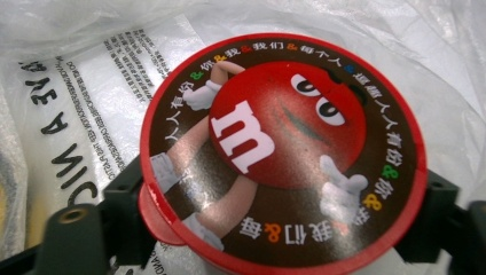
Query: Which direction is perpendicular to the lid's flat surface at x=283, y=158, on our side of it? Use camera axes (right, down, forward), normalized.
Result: x=0.00, y=-0.45, z=-0.89
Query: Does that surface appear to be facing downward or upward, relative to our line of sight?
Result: up
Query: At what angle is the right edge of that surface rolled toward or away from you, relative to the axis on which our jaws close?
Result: toward by 1 degree
